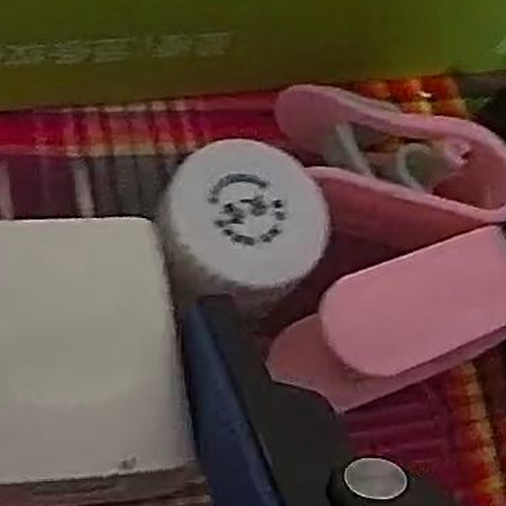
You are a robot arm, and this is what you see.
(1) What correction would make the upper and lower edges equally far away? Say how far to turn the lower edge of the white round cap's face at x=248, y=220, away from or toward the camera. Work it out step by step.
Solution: Normal (right, down, forward): (0.34, -0.43, -0.84)
Result: Turn it 30° away from the camera.
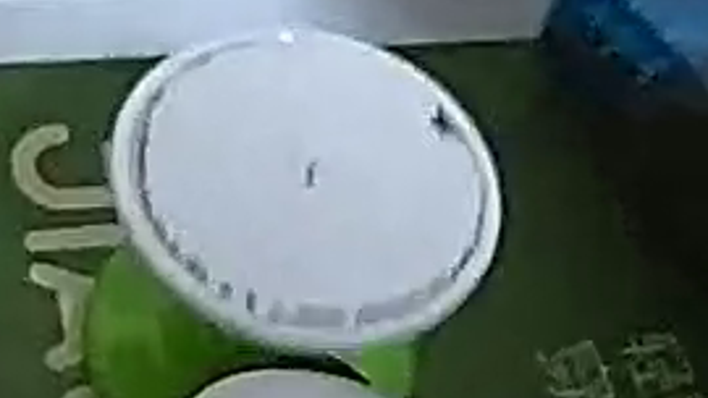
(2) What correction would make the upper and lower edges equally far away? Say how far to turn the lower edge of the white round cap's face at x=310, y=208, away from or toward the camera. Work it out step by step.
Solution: Normal (right, down, forward): (0.25, -0.58, -0.77)
Result: Turn it 36° away from the camera.
